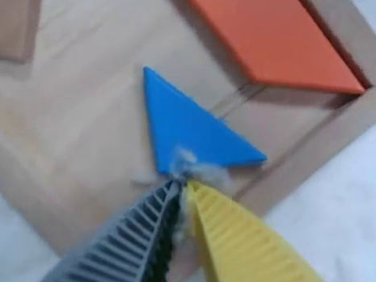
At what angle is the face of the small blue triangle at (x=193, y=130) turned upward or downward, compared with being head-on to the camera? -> downward by 5°
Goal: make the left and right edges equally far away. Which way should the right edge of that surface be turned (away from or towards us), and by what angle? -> turn it away from us by 2°
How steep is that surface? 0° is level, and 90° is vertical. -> 2°
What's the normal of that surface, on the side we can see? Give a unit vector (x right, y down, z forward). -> [-0.05, 0.11, -0.99]
